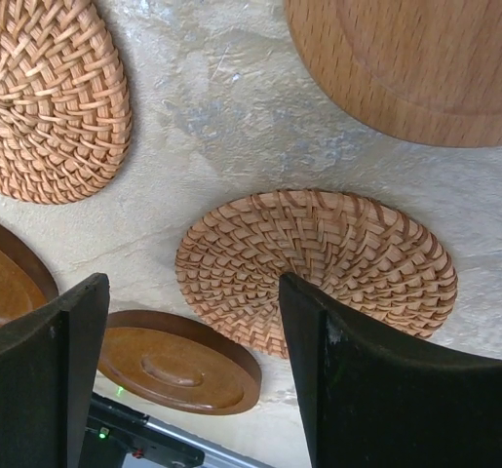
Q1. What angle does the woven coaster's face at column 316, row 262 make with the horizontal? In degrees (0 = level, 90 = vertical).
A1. 4°.

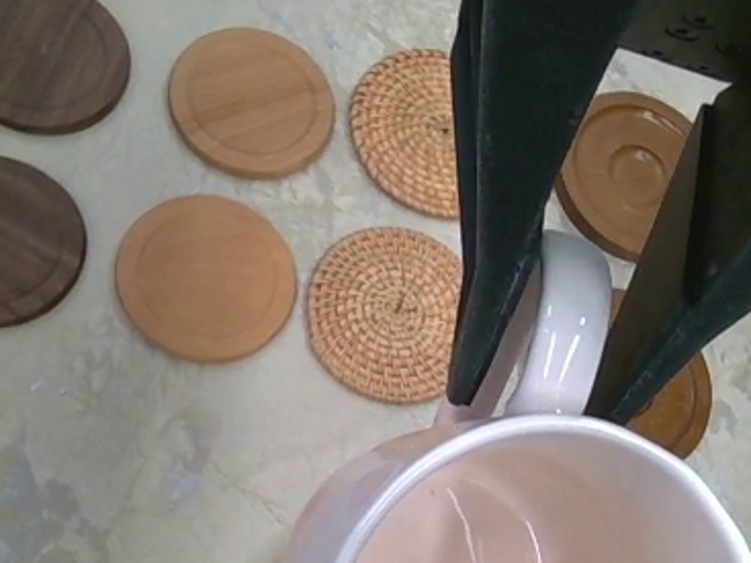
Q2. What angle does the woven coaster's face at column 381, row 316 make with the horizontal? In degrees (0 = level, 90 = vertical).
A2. 1°.

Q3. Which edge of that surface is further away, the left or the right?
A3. Right.

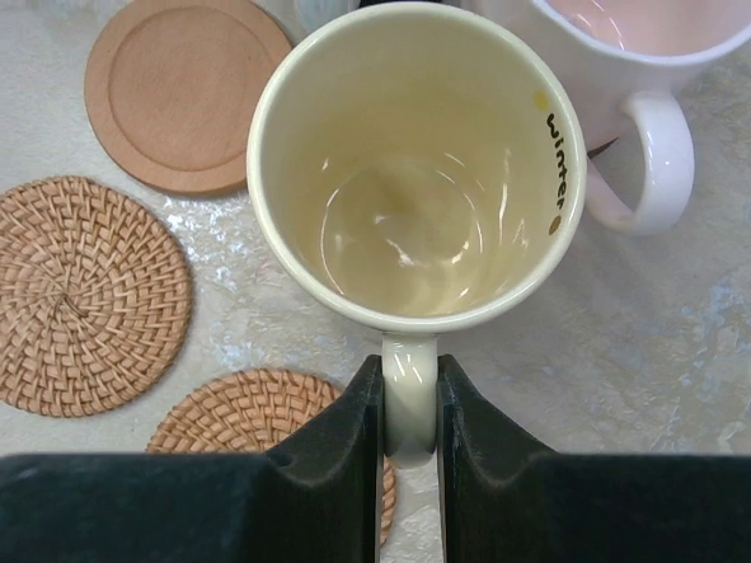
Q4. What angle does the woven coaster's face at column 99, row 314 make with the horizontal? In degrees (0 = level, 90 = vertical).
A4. 1°.

